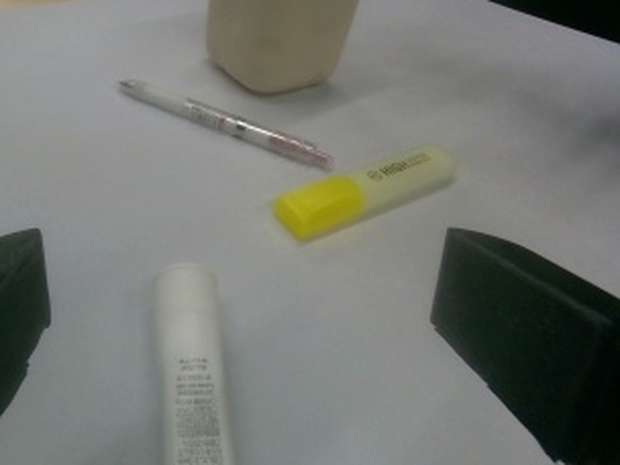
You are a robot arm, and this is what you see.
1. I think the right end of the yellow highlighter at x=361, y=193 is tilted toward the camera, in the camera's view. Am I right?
Nope
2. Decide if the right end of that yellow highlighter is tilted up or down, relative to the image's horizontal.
Up
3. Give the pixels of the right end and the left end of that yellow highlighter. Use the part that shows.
x=454, y=158 and x=279, y=224
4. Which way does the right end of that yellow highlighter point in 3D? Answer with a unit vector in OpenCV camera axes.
[0.74, -0.31, 0.60]
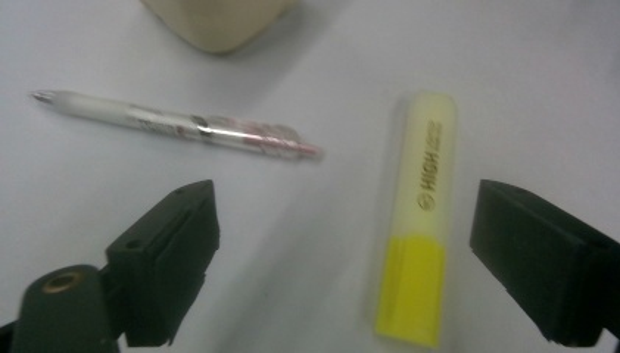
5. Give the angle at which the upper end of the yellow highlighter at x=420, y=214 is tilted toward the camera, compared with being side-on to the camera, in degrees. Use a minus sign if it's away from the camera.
-23
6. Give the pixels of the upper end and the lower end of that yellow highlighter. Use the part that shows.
x=433, y=93 and x=405, y=341
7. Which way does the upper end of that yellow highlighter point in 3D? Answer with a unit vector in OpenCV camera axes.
[0.24, -0.89, 0.39]
